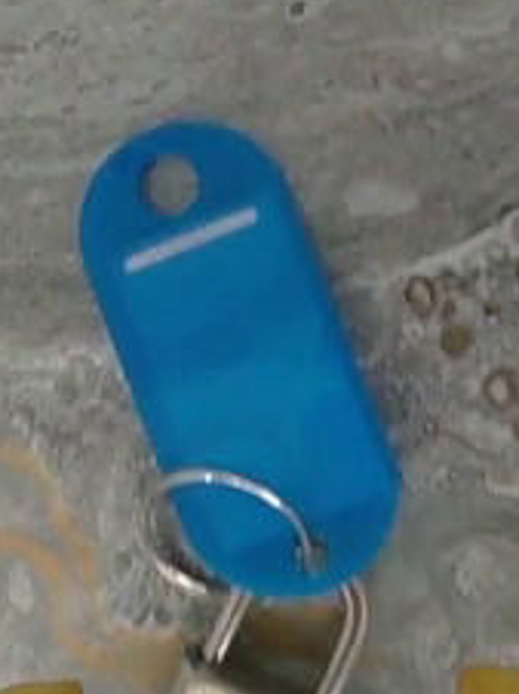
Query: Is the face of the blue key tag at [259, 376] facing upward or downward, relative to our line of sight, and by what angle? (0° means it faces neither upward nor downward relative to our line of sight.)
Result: downward by 5 deg
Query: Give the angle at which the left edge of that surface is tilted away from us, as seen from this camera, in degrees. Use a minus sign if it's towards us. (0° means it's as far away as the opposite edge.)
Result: 7
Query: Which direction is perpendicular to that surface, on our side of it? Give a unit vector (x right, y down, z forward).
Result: (-0.13, 0.07, -0.99)
